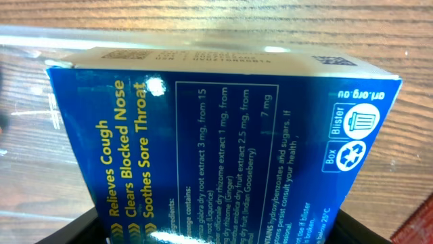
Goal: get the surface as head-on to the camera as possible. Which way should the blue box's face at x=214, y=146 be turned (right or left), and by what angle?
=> 0°
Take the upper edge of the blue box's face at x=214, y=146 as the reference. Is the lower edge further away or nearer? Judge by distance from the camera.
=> further away
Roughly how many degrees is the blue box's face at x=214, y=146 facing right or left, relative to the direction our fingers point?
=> 0°
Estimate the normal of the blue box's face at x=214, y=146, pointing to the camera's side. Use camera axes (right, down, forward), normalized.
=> [0.01, 0.37, -0.93]
